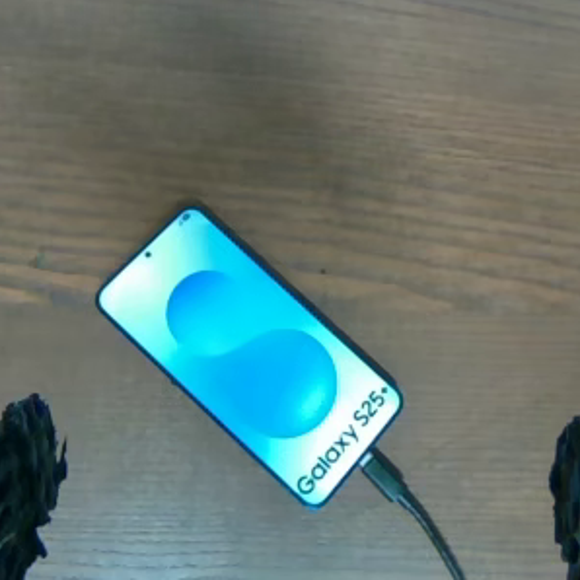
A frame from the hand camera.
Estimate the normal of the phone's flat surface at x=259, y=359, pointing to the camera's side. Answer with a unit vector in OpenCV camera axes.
(0.09, -0.15, -0.98)

